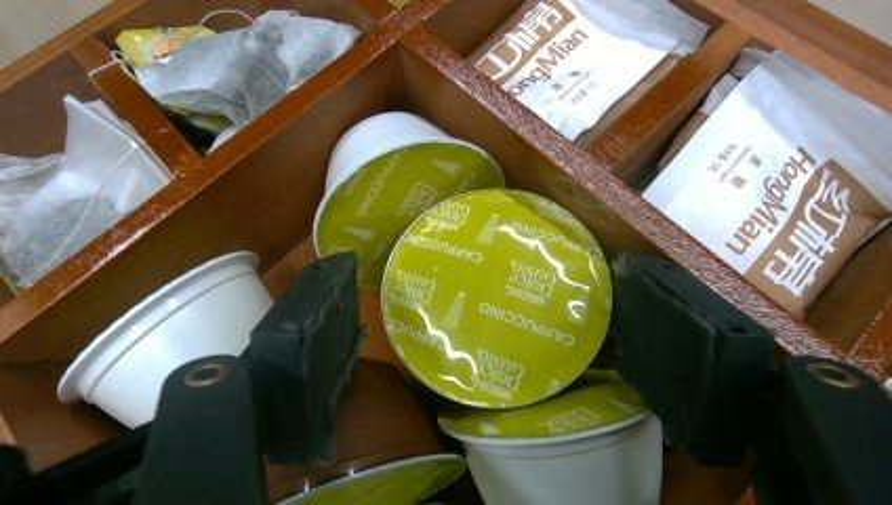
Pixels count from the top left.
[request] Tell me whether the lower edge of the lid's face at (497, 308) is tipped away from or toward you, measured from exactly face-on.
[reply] toward me
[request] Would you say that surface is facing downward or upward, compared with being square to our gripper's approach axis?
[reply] upward
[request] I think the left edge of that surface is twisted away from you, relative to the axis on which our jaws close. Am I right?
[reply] yes
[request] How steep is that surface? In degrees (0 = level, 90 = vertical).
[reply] 5°
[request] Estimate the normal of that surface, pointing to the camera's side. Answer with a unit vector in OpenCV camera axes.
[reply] x=-0.13, y=-0.37, z=-0.92
